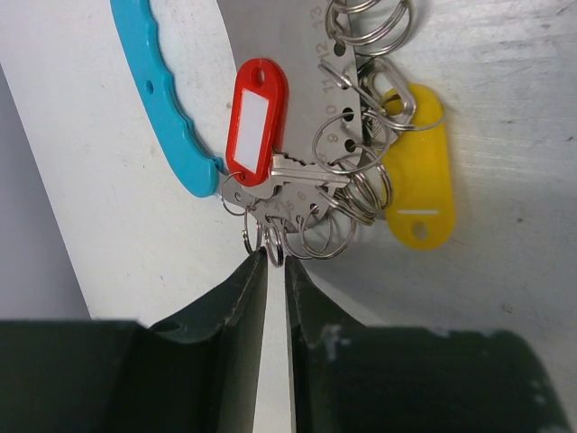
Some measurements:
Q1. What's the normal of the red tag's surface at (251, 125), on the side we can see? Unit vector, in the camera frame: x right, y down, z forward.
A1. (-0.65, 0.27, -0.71)

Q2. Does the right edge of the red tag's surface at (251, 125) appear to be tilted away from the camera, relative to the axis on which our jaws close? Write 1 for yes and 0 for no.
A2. 0

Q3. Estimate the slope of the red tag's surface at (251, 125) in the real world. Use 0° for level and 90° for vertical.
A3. 5 degrees

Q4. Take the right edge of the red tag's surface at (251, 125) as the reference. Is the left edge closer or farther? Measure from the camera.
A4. farther

